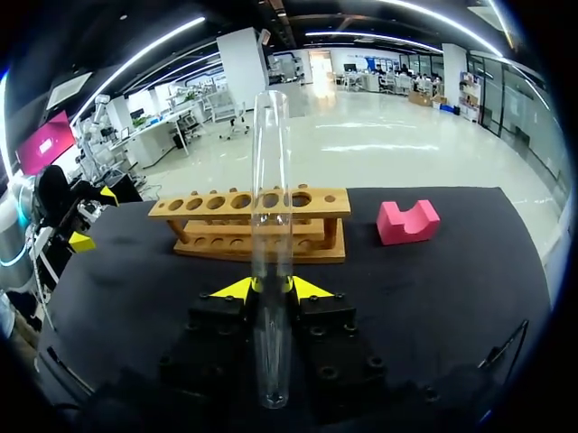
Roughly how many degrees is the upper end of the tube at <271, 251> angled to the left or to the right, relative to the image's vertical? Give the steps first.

Ends: upper <271, 91>; lower <274, 408>
Result: 1° left.

